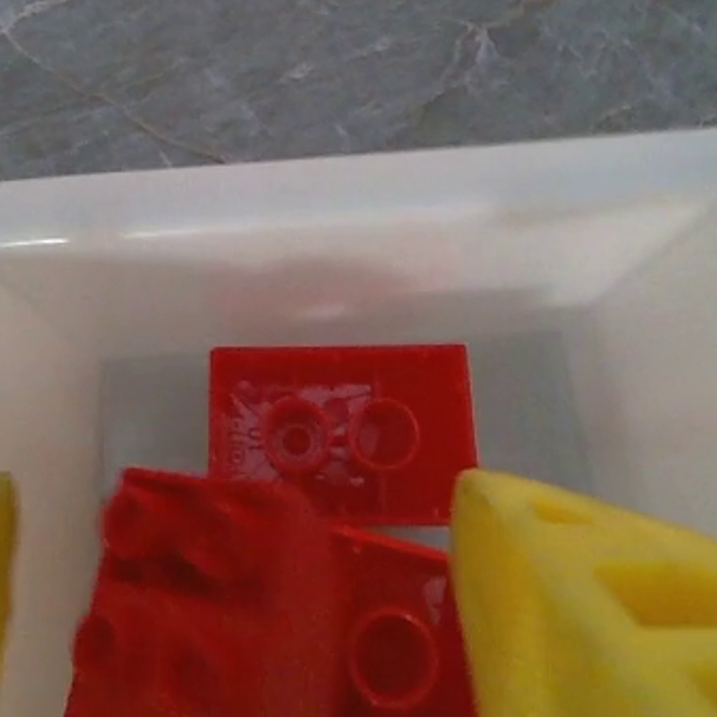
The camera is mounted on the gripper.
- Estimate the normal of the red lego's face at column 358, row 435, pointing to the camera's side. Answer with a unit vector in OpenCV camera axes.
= (0.11, -0.11, -0.99)
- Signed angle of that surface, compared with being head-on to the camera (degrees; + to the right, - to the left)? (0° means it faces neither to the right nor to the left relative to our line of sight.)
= 6
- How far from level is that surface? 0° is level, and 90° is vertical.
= 6°
